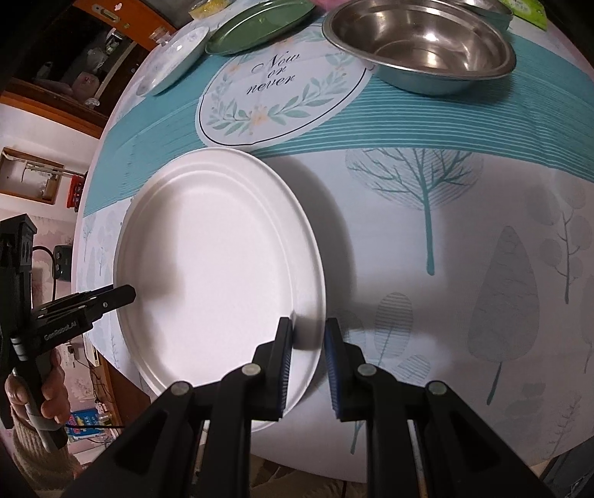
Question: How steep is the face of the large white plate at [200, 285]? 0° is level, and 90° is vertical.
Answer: 2 deg

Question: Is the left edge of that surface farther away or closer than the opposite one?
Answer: farther away

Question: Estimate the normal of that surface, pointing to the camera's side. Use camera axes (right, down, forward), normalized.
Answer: (-0.35, -0.09, -0.93)

